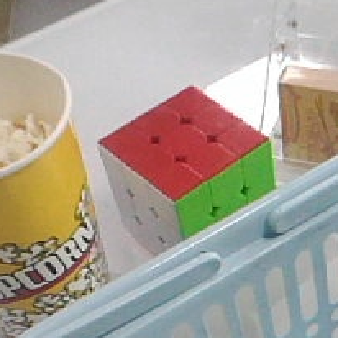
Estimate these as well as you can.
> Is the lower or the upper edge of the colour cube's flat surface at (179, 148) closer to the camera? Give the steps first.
Normal (right, down, forward): x=-0.17, y=-0.73, z=-0.66
Result: the lower edge
